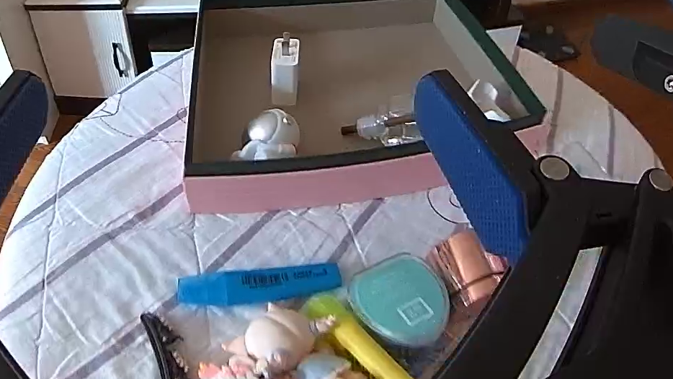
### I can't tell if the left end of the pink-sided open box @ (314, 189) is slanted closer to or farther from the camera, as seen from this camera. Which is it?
Closer

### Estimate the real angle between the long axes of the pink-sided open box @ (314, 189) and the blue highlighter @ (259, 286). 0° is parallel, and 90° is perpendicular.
7 deg

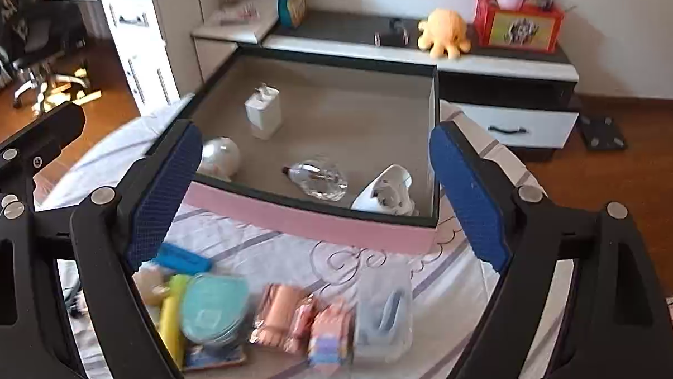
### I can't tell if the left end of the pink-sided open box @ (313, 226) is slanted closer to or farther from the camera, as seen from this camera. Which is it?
Farther

